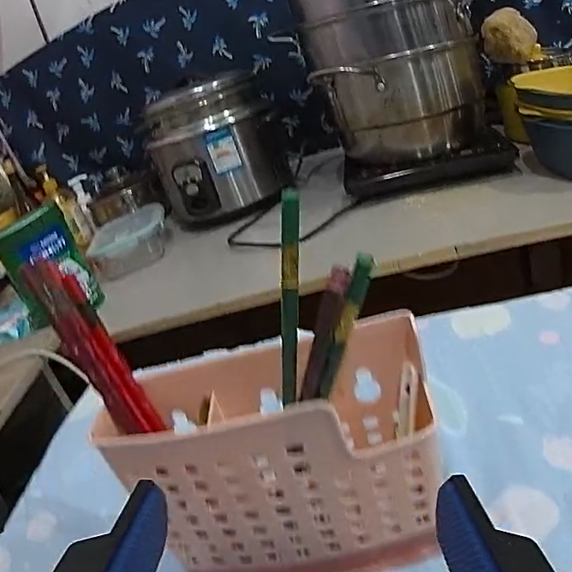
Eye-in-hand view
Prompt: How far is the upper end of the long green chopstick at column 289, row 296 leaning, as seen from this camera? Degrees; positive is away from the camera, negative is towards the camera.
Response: -28

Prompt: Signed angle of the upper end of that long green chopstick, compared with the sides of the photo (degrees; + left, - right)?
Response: 0

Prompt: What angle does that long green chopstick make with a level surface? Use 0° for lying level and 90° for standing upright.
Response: 72 degrees.

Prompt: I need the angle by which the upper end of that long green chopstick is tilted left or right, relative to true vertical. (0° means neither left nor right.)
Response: Right by 17 degrees.

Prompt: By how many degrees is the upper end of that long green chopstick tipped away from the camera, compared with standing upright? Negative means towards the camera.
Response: -3

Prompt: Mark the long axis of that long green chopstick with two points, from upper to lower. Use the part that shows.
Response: column 290, row 187 and column 289, row 405

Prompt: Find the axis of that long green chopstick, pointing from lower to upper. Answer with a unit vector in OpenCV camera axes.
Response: [0.00, -0.90, -0.43]

